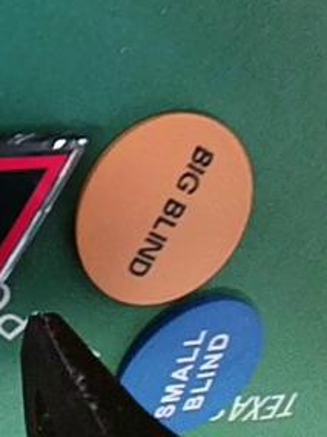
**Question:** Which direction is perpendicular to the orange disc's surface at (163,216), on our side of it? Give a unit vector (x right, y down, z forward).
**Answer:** x=0.45, y=0.32, z=-0.83

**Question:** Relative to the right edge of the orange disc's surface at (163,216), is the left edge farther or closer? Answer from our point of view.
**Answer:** closer

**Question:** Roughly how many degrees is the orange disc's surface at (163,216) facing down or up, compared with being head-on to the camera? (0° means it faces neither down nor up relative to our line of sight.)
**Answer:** 20° down

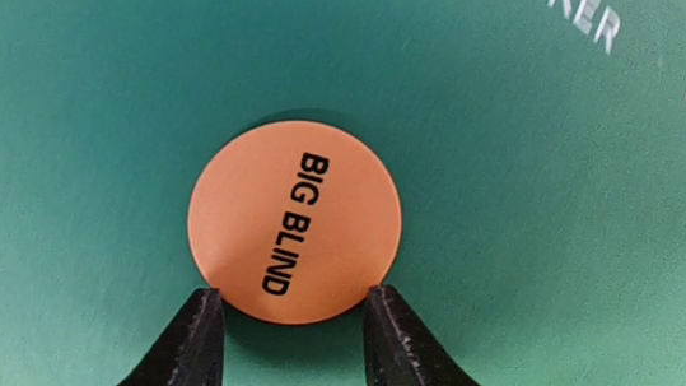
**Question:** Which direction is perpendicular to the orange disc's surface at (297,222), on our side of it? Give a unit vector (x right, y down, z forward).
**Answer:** x=0.12, y=0.16, z=-0.98

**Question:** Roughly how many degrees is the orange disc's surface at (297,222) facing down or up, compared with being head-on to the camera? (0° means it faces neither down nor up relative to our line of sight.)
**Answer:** 13° down

